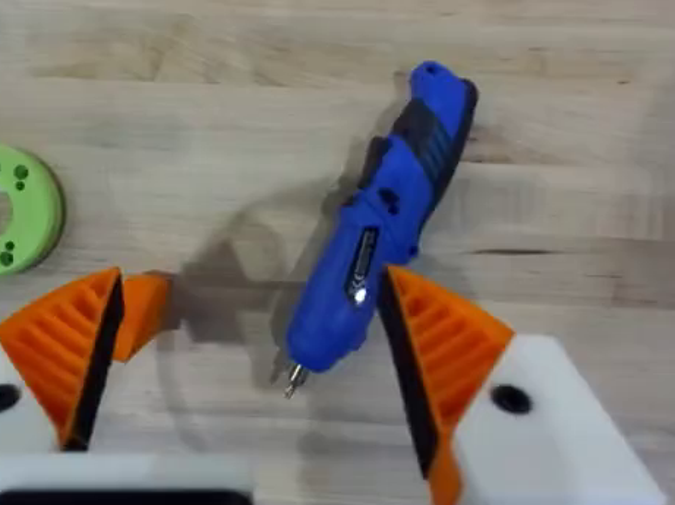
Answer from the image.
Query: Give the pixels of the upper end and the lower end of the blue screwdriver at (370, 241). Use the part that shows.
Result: (460, 72) and (286, 396)
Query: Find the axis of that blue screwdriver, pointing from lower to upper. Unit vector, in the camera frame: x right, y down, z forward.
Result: (0.46, -0.88, 0.10)
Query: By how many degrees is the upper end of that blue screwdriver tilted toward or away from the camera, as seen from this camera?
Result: away by 9 degrees
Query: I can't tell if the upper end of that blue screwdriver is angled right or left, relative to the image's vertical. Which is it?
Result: right
